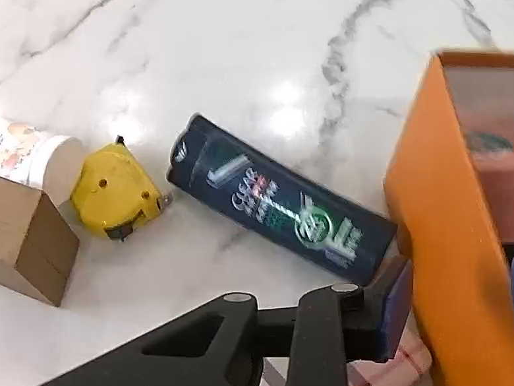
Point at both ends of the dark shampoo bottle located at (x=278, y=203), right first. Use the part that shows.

(x=384, y=261) and (x=176, y=140)

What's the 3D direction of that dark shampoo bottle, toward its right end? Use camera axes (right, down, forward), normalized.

x=0.83, y=0.48, z=-0.29

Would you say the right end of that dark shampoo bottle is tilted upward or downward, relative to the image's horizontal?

Down

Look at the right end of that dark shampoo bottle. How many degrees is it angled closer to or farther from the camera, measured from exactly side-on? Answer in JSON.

{"direction": "closer", "degrees": 15}

